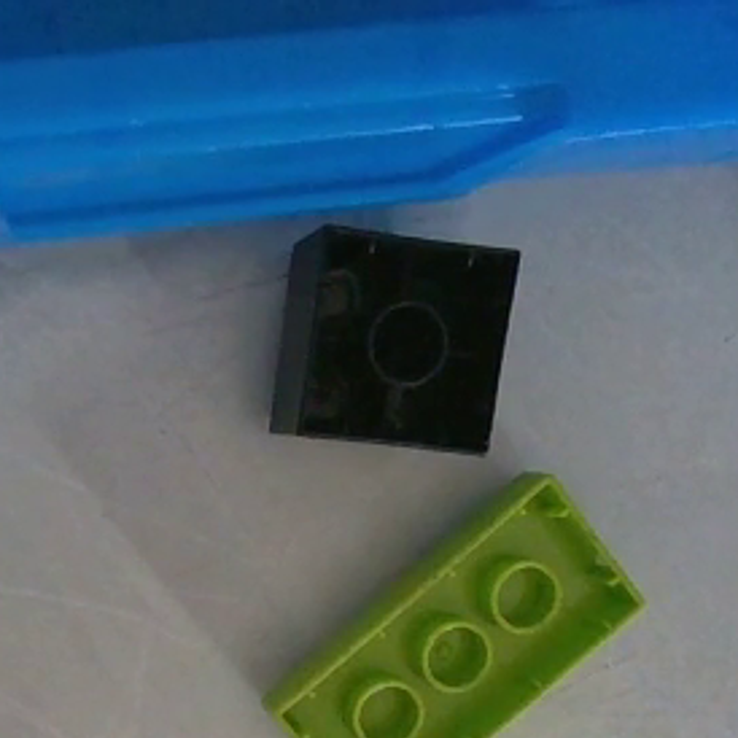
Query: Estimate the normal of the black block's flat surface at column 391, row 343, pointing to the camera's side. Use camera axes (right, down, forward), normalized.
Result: x=0.31, y=-0.04, z=-0.95
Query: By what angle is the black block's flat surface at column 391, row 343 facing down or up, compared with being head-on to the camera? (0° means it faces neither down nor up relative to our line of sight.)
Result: Up by 3°.
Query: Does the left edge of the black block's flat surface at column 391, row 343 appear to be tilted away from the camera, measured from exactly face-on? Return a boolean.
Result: False
